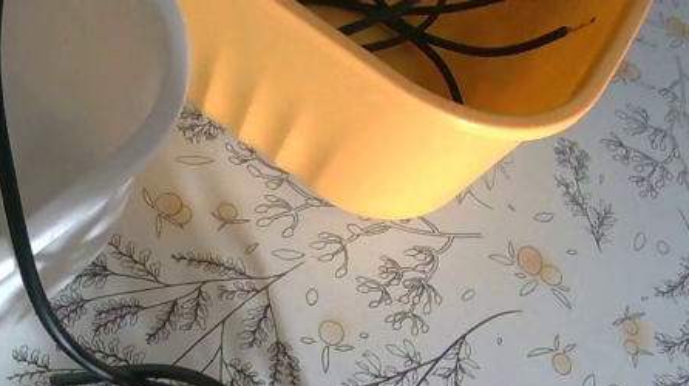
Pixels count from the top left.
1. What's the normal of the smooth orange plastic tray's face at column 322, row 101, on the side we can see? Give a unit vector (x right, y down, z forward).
[-0.42, 0.73, -0.54]
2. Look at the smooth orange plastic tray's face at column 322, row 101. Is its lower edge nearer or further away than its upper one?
further away
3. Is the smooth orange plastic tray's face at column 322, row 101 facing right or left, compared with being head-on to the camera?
left
